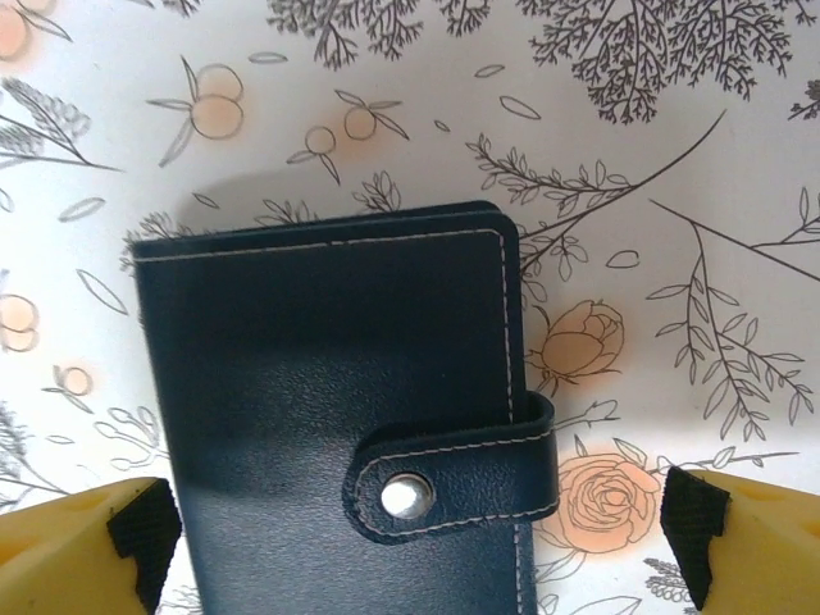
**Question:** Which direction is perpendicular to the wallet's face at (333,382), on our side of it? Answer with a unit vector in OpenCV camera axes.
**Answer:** [-0.05, 0.19, -0.98]

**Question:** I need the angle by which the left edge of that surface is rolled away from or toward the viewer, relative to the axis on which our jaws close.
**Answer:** 2° away from the viewer

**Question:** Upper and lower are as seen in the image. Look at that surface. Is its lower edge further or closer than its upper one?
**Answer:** Further

